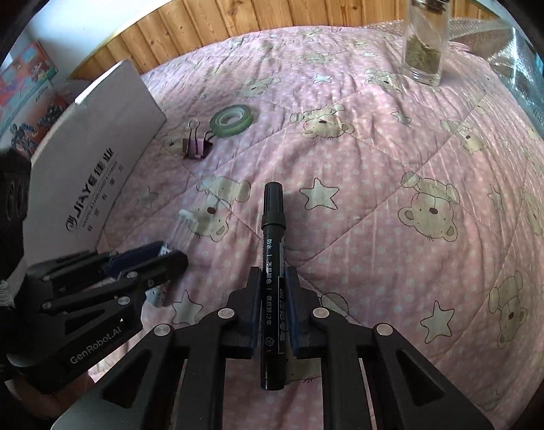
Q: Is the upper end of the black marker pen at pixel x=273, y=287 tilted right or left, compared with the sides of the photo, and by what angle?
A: 0 deg.
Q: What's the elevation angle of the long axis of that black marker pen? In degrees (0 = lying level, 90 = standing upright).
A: 5 deg.
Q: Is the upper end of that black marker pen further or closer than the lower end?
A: Further.
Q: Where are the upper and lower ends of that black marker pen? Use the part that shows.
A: x=272, y=182 and x=273, y=390
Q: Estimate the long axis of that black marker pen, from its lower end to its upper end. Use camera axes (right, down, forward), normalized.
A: x=0.00, y=-0.84, z=0.54
